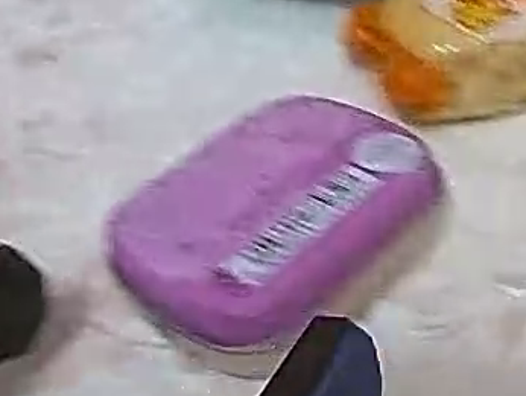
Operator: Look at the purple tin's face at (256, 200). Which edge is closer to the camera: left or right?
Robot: Right.
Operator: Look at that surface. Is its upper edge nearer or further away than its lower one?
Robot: Further away.
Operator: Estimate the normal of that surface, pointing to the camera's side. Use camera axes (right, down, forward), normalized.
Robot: x=-0.21, y=-0.74, z=-0.63
